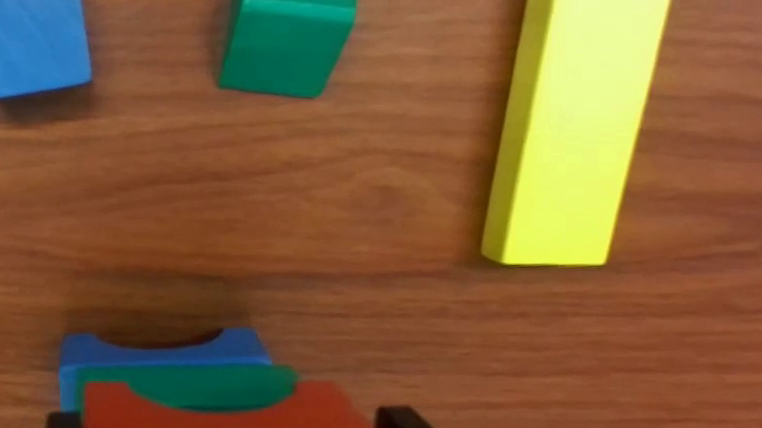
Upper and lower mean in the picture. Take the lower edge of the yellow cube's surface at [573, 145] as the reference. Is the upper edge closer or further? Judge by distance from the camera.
closer
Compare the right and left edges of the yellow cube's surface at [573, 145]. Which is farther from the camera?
the right edge
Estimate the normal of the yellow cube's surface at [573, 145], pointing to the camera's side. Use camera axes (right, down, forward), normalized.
[0.28, 0.21, -0.94]
